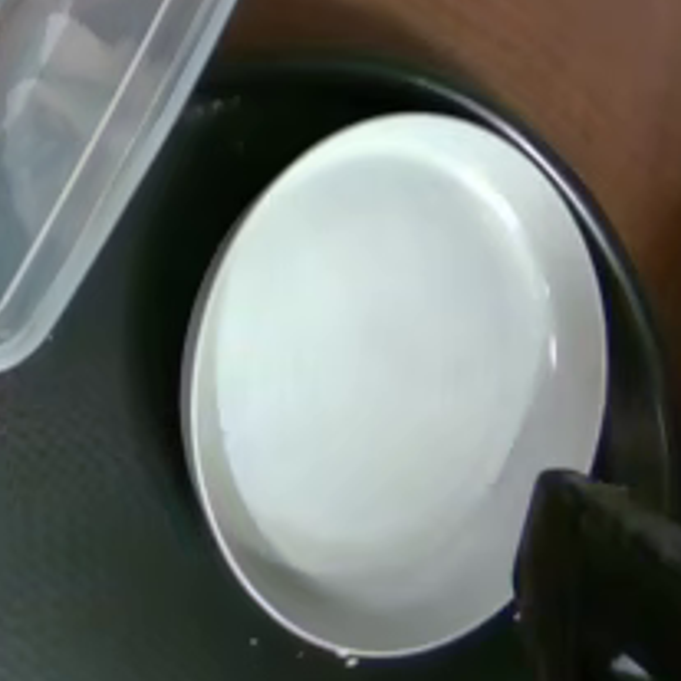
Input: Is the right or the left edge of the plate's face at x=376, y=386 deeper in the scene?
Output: Right.
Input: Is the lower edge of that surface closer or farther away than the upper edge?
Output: Farther away.
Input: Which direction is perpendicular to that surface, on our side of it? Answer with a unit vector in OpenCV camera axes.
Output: x=0.65, y=0.13, z=-0.75
